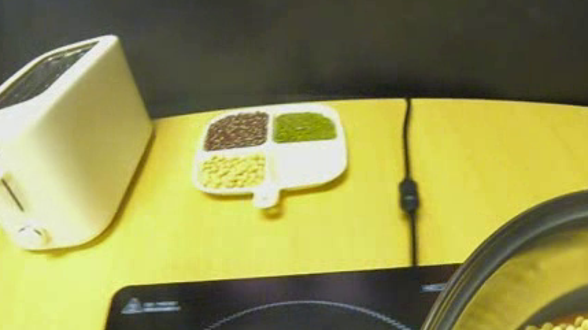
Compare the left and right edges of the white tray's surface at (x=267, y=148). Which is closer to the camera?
The right edge.
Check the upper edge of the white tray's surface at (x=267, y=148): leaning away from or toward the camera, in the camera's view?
Away.
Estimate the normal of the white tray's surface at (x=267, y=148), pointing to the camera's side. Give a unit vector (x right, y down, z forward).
x=-0.09, y=-0.75, z=-0.65
